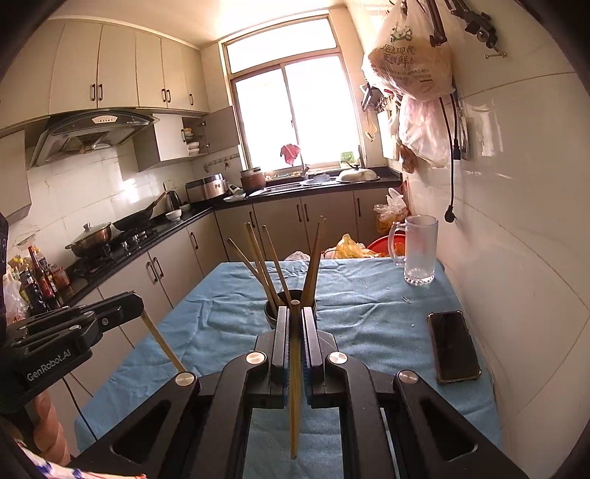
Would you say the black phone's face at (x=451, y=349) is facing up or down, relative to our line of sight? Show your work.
Normal (right, down, forward): [-0.23, -0.91, -0.34]
Result: Up
